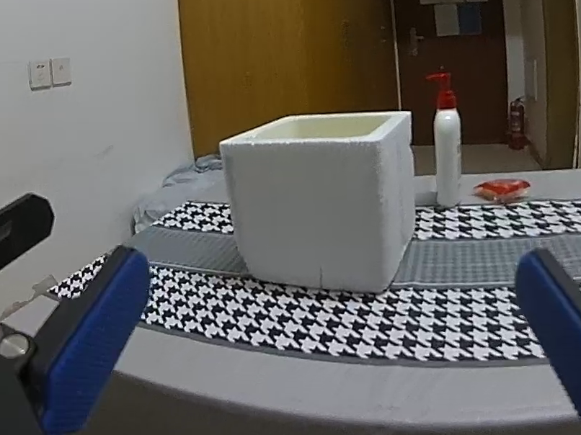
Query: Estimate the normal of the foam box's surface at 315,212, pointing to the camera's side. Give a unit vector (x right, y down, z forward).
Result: [-0.41, 0.36, -0.84]
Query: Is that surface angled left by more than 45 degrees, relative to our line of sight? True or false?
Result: False
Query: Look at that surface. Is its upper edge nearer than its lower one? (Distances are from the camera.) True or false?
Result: True
